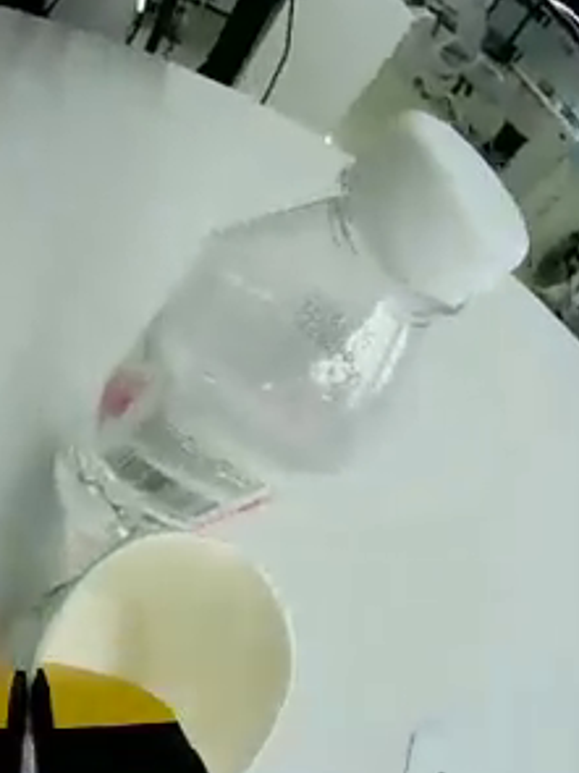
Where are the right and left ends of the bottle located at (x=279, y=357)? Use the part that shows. (x=485, y=162) and (x=50, y=538)
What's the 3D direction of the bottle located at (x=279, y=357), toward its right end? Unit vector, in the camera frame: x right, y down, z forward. [0.67, -0.50, -0.54]
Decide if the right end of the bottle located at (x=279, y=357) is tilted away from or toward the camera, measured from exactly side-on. toward
